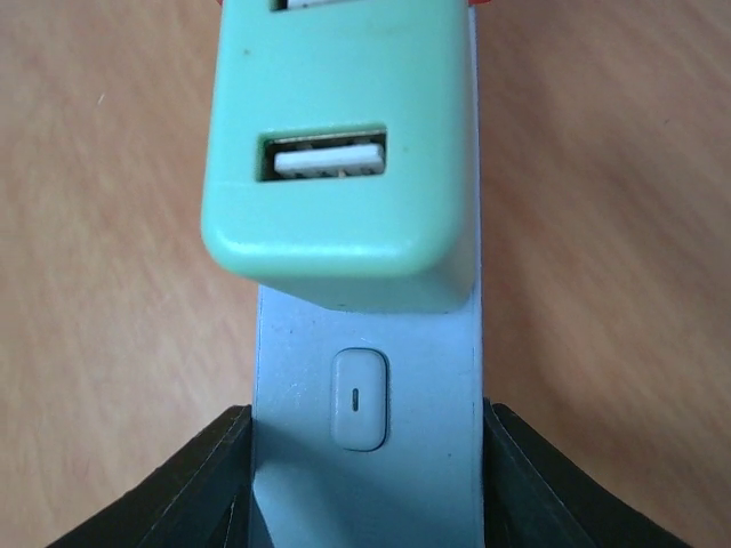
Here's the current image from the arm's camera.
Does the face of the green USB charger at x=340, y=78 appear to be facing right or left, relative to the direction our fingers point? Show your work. Normal (right, down, forward): [-0.18, -0.17, -0.97]
Fingers: [0.00, -0.44, 0.90]
Result: left
